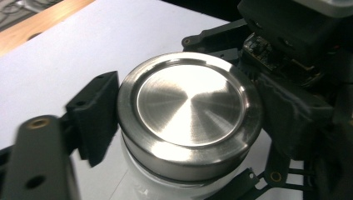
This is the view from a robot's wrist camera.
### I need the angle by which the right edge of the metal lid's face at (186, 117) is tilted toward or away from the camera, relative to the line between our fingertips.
0°.

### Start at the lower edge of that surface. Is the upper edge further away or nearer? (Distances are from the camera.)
Further away.

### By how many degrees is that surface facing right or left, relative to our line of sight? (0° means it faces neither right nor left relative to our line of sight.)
3° right.

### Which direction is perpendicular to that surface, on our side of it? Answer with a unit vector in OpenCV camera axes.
[0.00, -0.56, -0.83]

